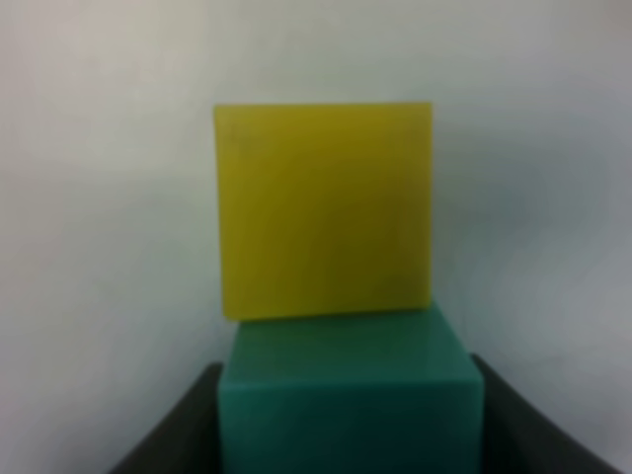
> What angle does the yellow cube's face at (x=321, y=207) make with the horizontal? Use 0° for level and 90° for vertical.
1°
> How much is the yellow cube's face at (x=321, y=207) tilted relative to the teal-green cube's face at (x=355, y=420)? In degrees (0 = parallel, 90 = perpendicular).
8°
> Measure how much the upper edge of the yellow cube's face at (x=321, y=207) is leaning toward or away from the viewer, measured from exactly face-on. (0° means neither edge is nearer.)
6° toward the viewer
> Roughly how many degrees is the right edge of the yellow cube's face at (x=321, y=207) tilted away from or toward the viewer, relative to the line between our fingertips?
7° away from the viewer
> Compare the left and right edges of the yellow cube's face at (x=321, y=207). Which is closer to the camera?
the left edge
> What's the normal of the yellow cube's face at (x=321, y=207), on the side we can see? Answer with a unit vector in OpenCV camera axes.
x=0.16, y=0.16, z=-0.97
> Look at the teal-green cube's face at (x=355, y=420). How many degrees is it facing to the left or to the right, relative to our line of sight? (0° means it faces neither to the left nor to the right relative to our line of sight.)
5° to the right
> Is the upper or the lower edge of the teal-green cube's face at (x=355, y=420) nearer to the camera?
the upper edge
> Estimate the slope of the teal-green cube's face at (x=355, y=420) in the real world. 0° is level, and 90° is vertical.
7°
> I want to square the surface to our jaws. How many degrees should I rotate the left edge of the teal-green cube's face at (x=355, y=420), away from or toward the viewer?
turn it 1° toward the viewer
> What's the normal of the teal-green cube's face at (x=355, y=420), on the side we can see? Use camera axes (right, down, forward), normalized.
x=0.02, y=0.19, z=-0.98
